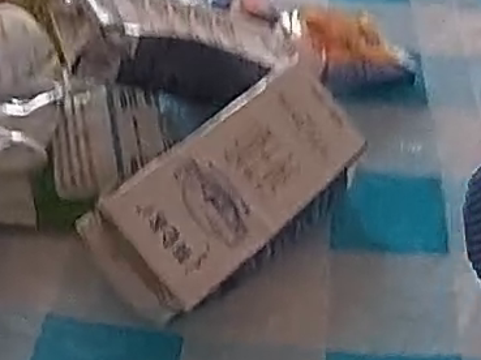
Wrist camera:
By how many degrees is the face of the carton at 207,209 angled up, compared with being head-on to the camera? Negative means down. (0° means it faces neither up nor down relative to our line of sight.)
19
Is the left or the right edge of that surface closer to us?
left
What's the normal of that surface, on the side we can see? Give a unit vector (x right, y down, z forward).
[0.48, -0.33, -0.81]
